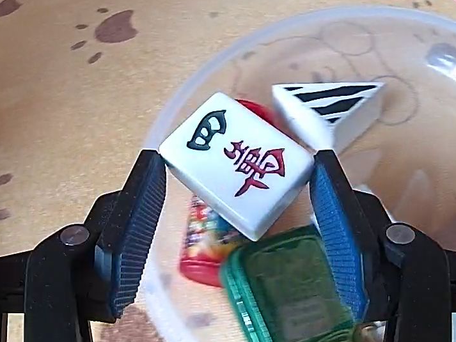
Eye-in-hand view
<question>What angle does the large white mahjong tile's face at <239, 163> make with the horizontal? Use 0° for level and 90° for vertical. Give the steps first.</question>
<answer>Normal (right, down, forward): (-0.09, -0.37, -0.92)
Up: (-0.15, -0.51, -0.85)
Result: 10°</answer>
